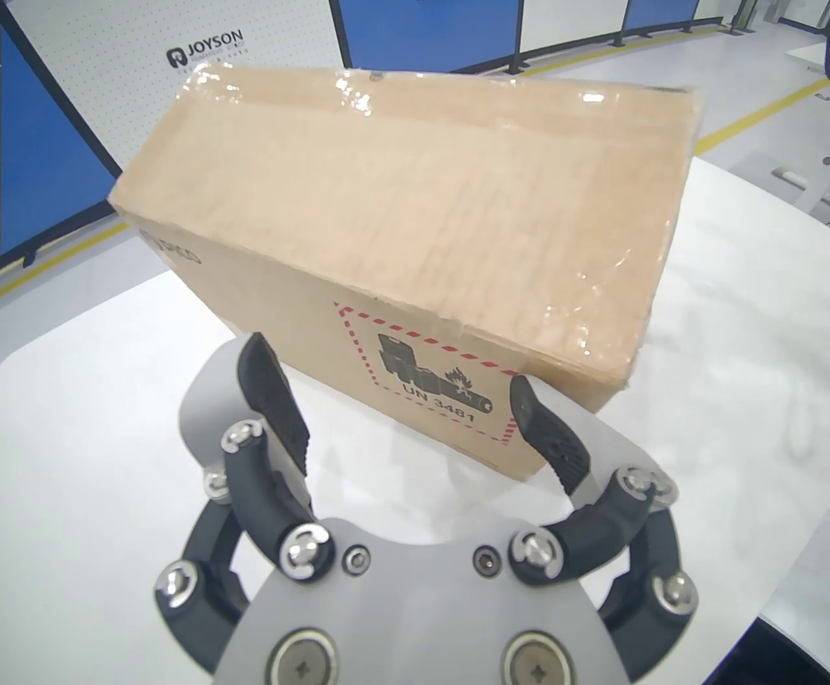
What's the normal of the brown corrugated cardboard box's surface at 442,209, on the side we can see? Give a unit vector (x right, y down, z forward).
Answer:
[-0.23, -0.24, -0.94]
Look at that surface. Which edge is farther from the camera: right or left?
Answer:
left
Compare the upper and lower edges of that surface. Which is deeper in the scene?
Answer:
upper
